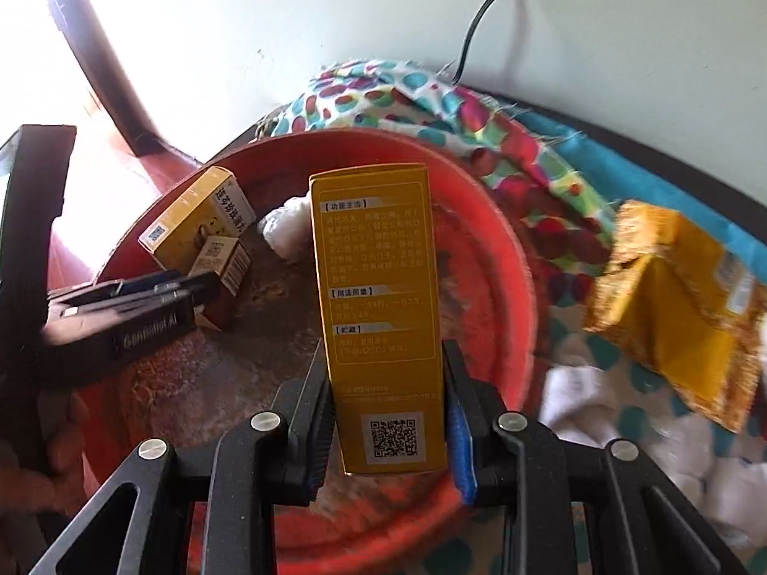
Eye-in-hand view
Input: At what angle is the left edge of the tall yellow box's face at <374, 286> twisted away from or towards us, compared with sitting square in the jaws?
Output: 1° away.
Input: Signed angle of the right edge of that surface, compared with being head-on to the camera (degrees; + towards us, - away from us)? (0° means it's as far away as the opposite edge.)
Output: 2
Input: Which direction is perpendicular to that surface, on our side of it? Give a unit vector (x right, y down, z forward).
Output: x=-0.02, y=0.07, z=-1.00
